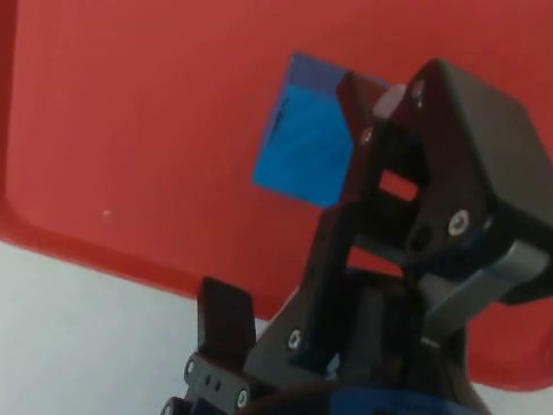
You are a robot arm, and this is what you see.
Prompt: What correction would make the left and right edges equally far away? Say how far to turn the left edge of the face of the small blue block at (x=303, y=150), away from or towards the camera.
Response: Turn it towards the camera by 5 deg.

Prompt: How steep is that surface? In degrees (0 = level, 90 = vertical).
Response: 2 deg.

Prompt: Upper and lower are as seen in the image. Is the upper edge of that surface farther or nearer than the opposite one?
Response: Nearer.

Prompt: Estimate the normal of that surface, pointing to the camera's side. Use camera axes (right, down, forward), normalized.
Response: [-0.12, 0.47, -0.88]

